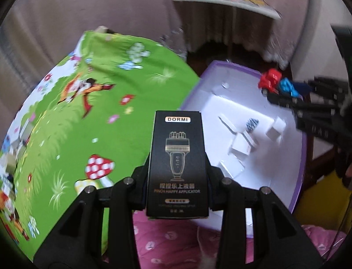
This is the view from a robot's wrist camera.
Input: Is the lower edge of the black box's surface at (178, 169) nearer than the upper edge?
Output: Yes
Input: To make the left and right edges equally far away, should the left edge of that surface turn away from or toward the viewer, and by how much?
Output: Turn it 2 deg away from the viewer
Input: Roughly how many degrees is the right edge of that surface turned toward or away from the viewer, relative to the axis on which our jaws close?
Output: 1 deg away
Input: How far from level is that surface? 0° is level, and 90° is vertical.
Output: 8 deg
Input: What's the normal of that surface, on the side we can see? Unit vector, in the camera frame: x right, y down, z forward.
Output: [0.02, -0.49, -0.87]
